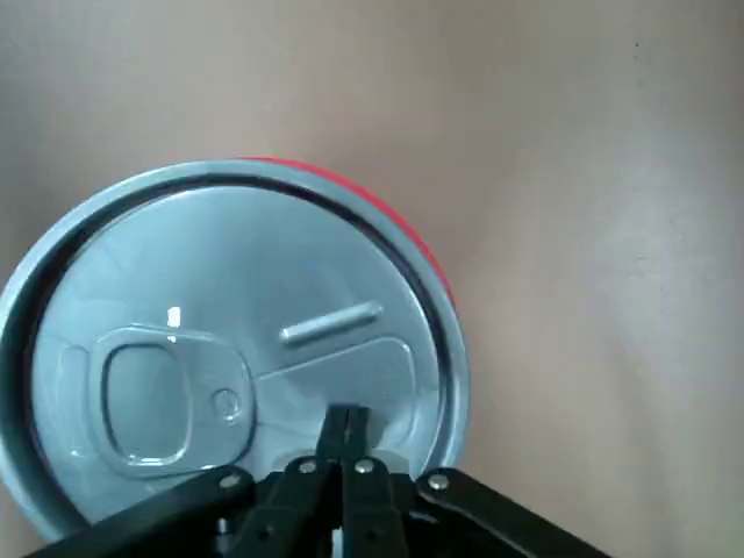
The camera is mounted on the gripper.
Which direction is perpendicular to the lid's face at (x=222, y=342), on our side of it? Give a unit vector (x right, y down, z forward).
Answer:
x=0.02, y=0.05, z=-1.00
